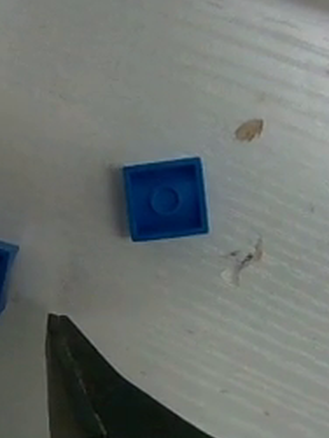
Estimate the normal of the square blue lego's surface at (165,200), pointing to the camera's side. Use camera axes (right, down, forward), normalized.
[-0.04, 0.11, -0.99]
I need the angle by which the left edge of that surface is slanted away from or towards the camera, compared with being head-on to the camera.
Away by 2°
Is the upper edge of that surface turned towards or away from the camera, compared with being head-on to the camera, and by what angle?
Towards by 5°
